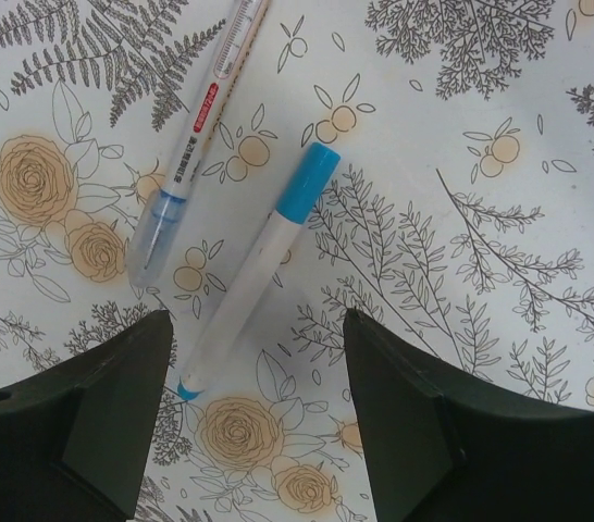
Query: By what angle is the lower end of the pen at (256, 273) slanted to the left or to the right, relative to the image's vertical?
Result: 30° to the left
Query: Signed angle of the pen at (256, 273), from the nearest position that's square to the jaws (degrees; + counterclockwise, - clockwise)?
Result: -32
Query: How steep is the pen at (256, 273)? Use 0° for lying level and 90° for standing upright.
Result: 2°
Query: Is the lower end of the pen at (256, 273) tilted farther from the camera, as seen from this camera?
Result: Yes
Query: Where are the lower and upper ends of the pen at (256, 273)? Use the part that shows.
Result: (184, 399) and (327, 147)
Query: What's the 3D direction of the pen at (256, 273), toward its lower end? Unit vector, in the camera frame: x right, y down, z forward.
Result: x=-0.50, y=0.84, z=0.24
